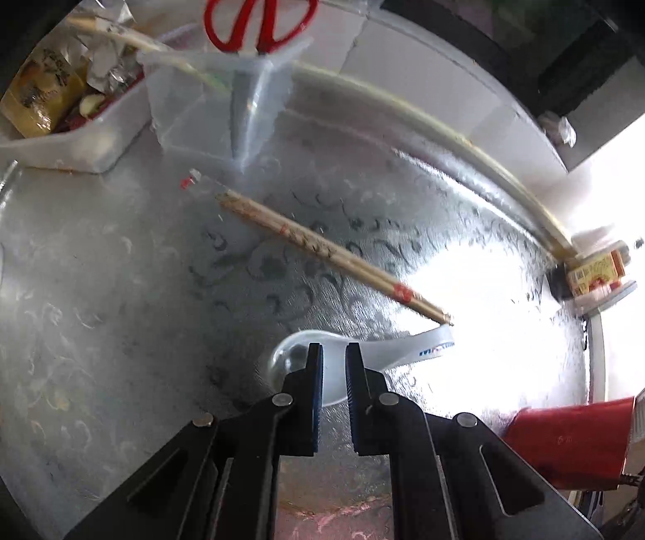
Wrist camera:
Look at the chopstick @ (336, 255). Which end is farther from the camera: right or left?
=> the right end
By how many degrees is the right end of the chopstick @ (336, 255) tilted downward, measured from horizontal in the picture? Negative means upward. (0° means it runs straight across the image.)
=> 30
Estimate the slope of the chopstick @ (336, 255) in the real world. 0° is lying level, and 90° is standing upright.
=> 0°
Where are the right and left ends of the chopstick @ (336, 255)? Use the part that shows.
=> (452, 324) and (218, 191)
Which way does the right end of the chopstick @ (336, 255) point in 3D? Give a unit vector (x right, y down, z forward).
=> (0.87, 0.48, 0.11)
